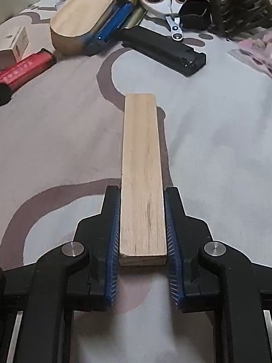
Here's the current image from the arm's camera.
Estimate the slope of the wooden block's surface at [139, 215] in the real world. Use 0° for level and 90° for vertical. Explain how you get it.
Normal (right, down, forward): (-0.06, -0.53, -0.84)
Up: (-0.07, -0.56, -0.82)
Result: 2 deg
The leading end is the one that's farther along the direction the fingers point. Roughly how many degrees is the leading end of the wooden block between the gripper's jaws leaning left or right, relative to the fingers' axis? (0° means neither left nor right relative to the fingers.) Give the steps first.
Ends: upper [139, 93]; lower [142, 265]
Axis, lower to upper (right, down, forward): (0.00, -0.82, 0.57)
Fingers: (0.02, -0.45, 0.90)
Result: 1 deg left
